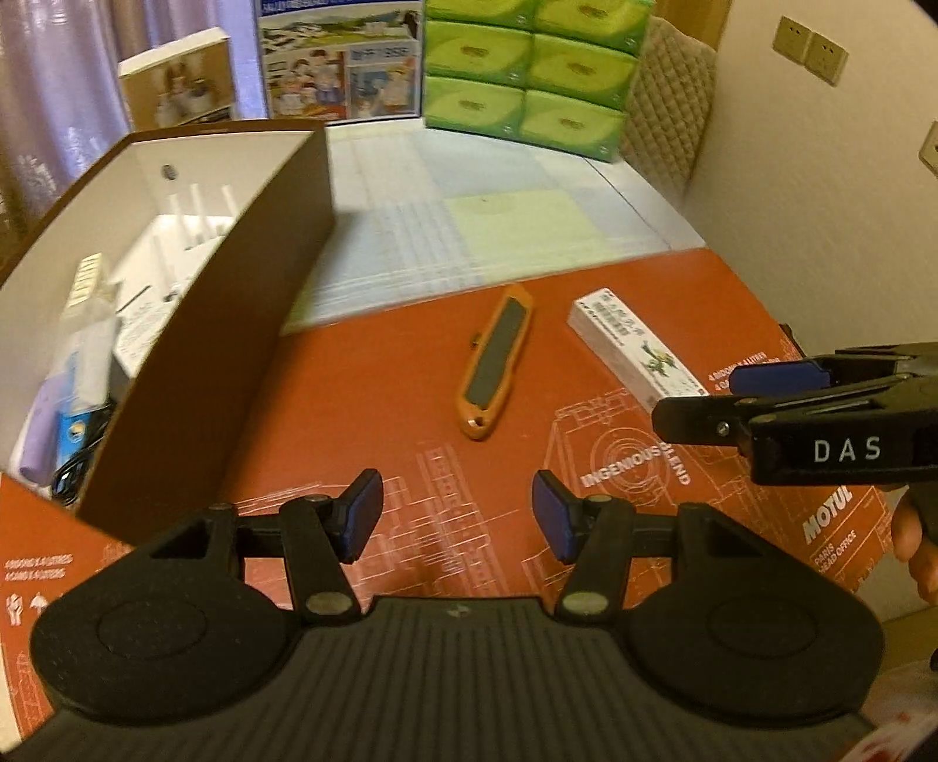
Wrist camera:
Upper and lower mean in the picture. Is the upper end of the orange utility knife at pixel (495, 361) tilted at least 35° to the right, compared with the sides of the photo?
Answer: nope
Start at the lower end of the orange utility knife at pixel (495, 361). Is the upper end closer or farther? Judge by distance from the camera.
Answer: farther
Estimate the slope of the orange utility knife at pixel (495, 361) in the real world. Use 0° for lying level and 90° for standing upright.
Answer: 2°
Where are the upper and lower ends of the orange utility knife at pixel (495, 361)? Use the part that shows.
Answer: (521, 285) and (468, 437)
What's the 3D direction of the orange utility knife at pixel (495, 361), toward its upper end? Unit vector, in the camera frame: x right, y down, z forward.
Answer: (0.30, -0.76, 0.57)
